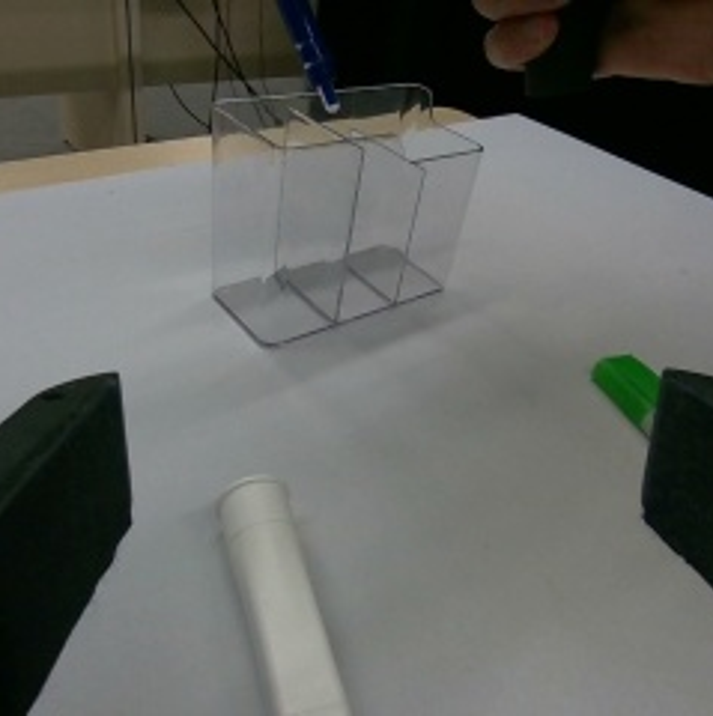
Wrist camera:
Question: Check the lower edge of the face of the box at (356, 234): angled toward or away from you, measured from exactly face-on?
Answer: away

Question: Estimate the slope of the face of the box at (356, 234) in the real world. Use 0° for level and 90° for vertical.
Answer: 88 deg

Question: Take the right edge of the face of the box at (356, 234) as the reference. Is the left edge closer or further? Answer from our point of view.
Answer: closer

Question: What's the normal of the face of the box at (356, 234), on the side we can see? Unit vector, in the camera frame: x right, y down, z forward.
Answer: [0.60, 0.58, -0.55]

